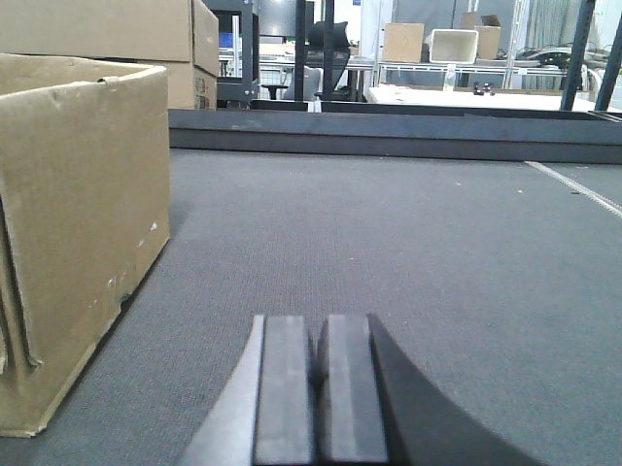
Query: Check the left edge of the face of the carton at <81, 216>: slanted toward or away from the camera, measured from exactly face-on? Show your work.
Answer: Normal (right, down, forward): x=1.00, y=0.08, z=0.03
Result: Toward.
